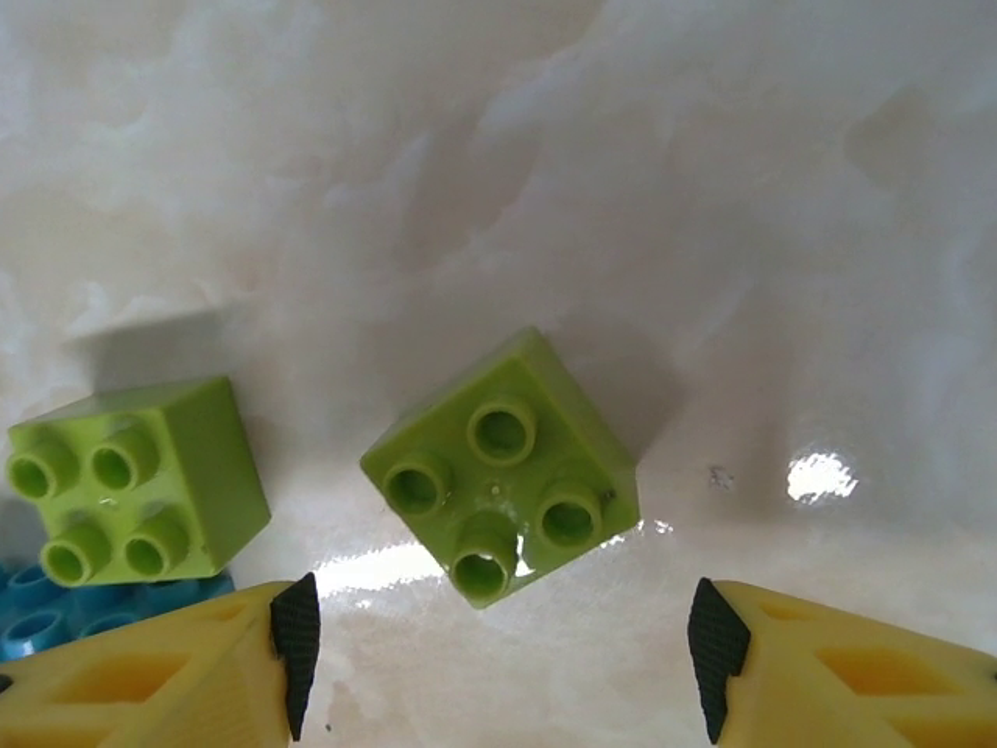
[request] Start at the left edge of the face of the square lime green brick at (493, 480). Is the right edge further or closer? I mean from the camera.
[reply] Closer
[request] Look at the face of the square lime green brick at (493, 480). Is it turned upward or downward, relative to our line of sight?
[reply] Downward
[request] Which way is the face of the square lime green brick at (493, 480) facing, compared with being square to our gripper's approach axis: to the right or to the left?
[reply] To the left
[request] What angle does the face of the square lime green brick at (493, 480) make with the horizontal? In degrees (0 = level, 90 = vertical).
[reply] 3 degrees
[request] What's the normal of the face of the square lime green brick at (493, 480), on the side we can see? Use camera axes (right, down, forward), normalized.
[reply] (-0.20, 0.25, -0.95)
